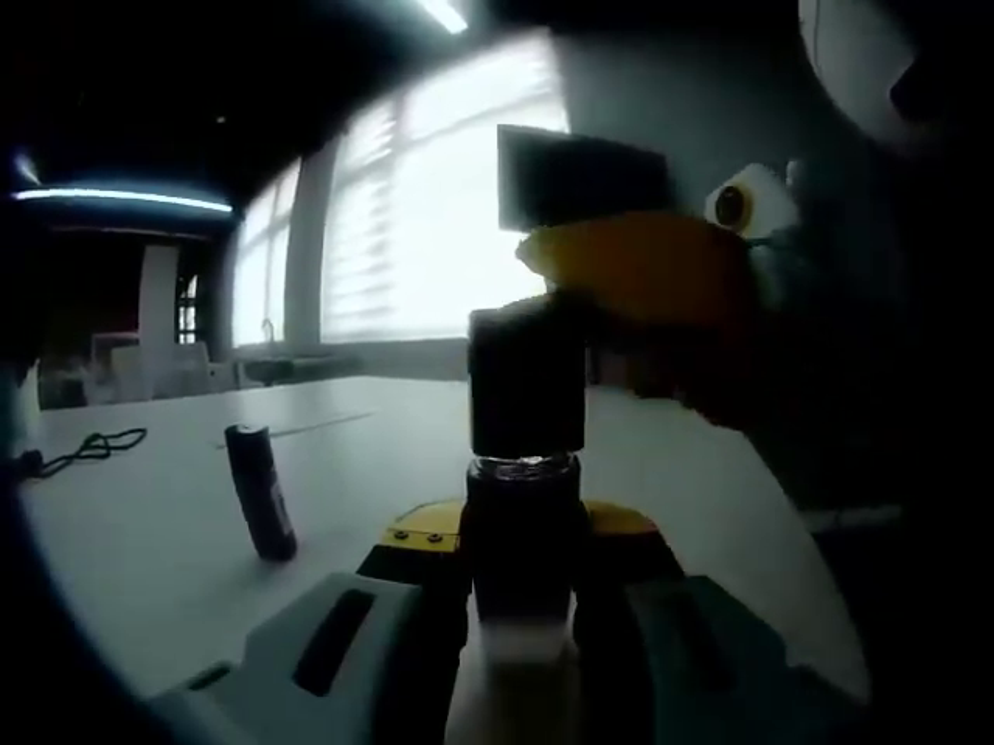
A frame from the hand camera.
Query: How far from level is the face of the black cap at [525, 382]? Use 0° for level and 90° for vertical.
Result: 89°.
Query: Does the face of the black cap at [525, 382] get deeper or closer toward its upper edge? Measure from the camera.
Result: Closer.
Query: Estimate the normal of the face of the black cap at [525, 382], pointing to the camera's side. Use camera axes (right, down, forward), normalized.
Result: x=-0.09, y=0.11, z=-0.99
